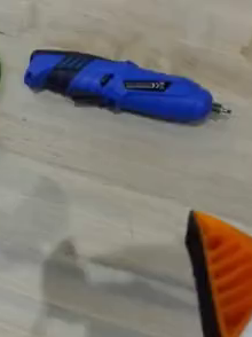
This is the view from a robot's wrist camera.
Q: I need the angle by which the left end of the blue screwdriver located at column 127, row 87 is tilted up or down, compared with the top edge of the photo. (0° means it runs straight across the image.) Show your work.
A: Ends: left column 26, row 64; right column 231, row 111
Result: up by 13°
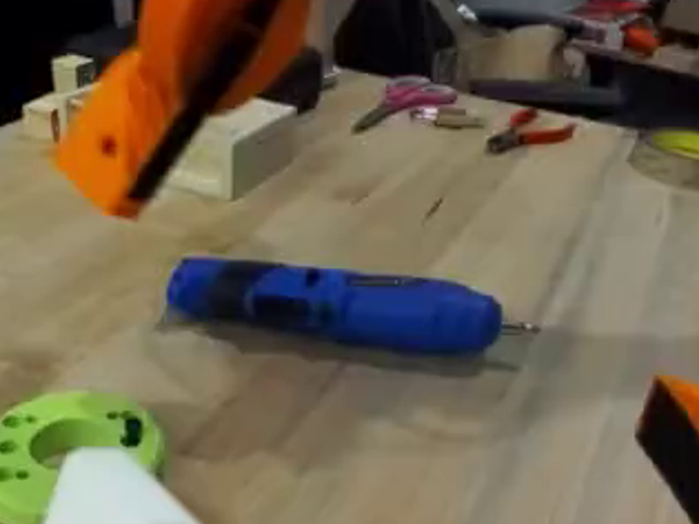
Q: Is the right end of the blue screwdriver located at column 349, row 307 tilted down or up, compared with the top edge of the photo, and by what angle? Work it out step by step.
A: Ends: right column 536, row 335; left column 168, row 281
Result: down by 8°
